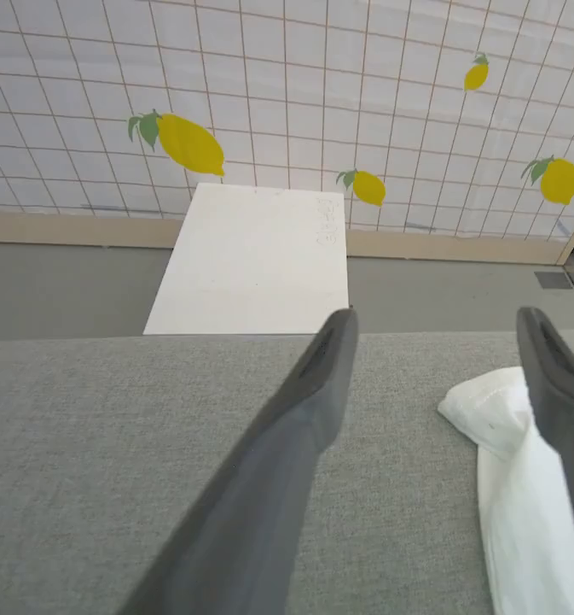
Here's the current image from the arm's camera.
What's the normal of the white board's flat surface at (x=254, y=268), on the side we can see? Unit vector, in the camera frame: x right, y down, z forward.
[-0.05, -0.65, -0.76]
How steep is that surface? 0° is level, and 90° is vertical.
6 degrees
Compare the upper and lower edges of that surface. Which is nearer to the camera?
lower
